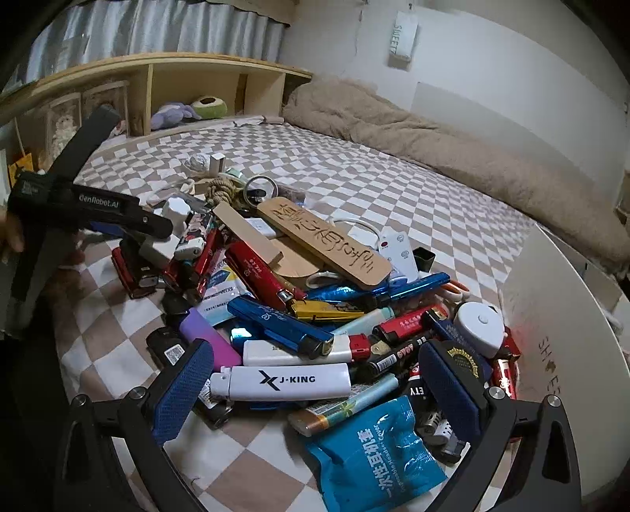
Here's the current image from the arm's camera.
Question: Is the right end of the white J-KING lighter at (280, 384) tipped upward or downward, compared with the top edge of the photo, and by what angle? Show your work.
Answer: Ends: right (350, 379); left (209, 383)
Result: upward by 1 degree

